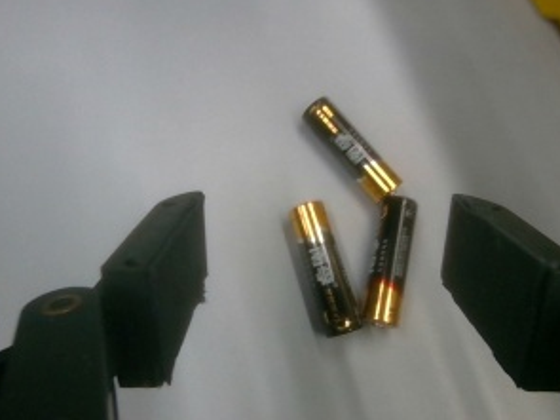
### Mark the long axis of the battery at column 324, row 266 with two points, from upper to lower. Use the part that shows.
column 303, row 203 and column 346, row 333

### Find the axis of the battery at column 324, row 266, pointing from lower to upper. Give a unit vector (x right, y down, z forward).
x=-0.29, y=-0.92, z=0.25

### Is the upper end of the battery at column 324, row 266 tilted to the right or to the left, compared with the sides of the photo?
left

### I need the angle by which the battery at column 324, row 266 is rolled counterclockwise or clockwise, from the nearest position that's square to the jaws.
21 deg CCW

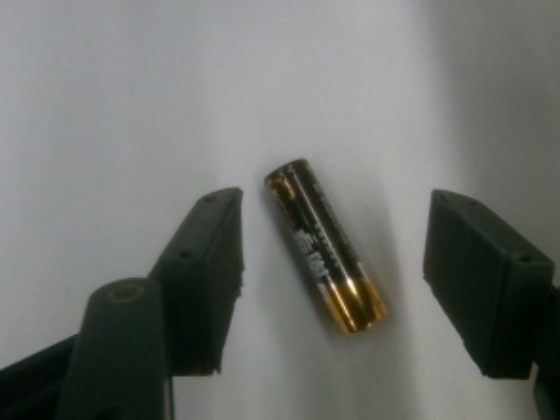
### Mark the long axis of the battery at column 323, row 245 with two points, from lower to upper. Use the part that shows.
column 366, row 329 and column 282, row 166

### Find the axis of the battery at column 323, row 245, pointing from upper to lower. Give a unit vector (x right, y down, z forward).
x=0.45, y=0.88, z=-0.15

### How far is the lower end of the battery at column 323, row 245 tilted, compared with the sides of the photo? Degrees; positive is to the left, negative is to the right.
-27

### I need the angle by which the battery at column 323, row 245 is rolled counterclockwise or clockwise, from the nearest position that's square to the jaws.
30 deg CCW

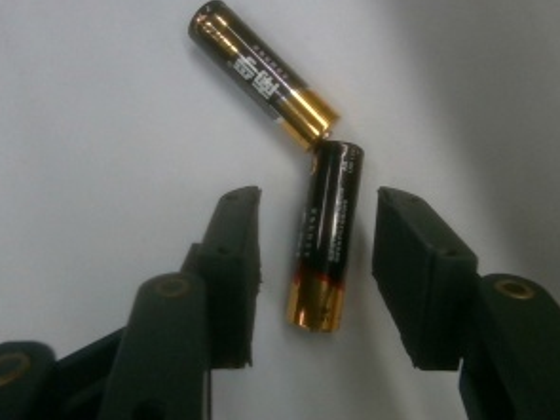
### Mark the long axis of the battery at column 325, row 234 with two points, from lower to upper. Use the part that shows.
column 309, row 330 and column 340, row 141

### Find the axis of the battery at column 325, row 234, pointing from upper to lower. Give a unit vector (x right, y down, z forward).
x=-0.17, y=0.98, z=-0.08

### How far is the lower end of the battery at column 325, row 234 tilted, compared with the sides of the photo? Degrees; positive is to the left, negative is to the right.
9

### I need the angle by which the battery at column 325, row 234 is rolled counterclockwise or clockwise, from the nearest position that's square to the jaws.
11 deg CW

